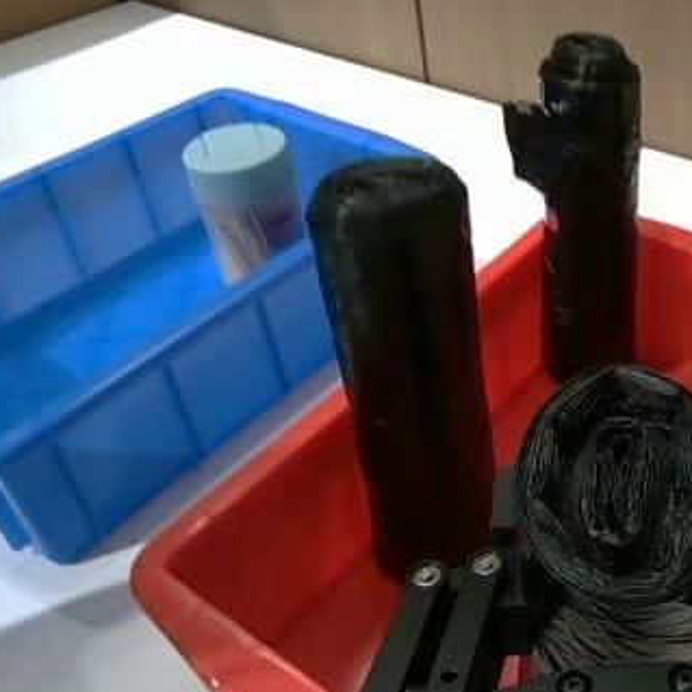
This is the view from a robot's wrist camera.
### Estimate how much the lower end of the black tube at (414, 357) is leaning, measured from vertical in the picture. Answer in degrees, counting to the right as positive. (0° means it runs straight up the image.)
7

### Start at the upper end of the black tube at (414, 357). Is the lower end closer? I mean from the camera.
No.

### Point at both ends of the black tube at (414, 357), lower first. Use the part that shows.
(439, 567) and (390, 158)

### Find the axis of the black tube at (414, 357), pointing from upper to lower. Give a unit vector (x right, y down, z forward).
[0.14, 0.78, 0.61]

